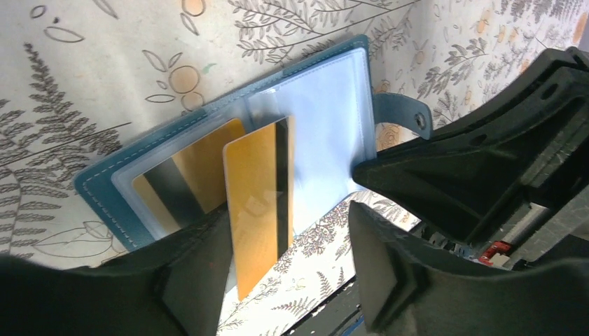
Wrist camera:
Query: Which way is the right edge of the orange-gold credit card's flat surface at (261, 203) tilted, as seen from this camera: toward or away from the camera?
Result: away
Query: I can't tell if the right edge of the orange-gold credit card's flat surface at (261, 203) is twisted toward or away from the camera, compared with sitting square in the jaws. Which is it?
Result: away
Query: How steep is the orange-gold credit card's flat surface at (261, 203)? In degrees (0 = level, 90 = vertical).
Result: 19 degrees
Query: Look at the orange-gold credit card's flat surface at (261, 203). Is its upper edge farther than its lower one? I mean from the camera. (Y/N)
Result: N
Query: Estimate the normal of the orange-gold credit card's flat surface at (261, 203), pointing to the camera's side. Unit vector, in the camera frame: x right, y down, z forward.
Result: (0.83, 0.23, -0.51)
